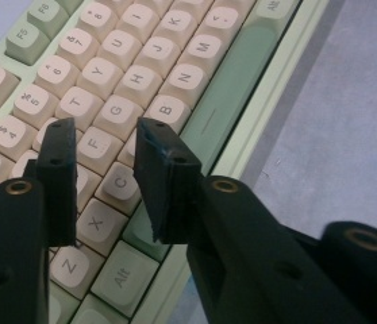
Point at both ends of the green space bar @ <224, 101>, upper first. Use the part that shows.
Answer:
<266, 26> and <188, 165>
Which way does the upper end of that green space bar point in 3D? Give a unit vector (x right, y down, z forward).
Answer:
[0.44, -0.81, 0.38]
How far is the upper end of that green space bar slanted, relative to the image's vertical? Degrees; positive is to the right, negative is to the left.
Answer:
29
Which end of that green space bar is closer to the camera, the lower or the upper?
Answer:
lower
